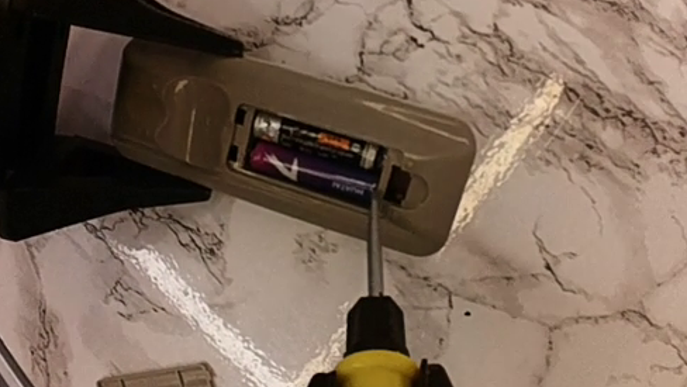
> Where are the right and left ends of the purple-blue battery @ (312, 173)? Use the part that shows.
(375, 191) and (249, 154)
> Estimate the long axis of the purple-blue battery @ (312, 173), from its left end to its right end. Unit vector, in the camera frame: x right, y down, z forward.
x=0.96, y=0.28, z=-0.09
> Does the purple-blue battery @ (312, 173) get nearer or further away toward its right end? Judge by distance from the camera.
nearer
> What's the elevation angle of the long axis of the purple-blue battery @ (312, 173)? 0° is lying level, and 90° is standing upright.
4 deg
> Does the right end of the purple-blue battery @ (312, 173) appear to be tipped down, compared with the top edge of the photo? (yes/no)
yes
